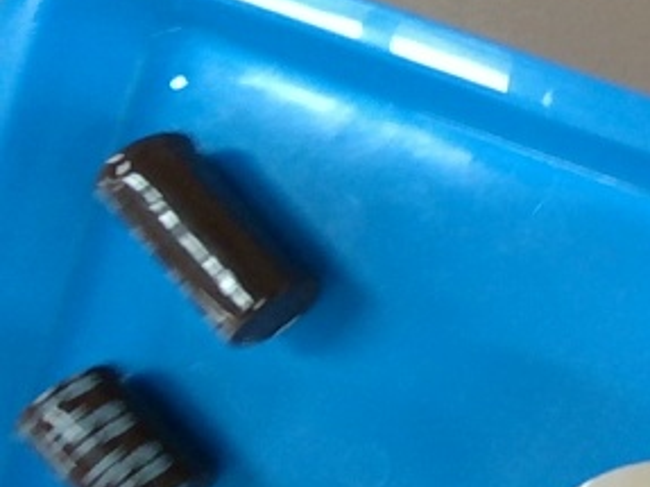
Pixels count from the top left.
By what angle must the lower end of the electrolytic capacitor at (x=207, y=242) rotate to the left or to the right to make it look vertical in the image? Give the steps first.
Ends: lower (x=280, y=330); upper (x=127, y=147)
Result: Turn it to the left by 40 degrees.
